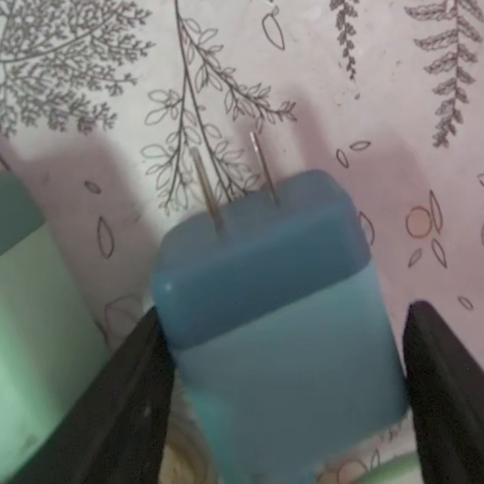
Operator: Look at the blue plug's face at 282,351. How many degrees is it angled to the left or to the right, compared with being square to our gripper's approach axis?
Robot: right by 6 deg
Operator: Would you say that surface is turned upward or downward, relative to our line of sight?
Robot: down
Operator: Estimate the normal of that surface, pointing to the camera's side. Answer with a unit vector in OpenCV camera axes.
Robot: [0.00, 0.38, -0.93]
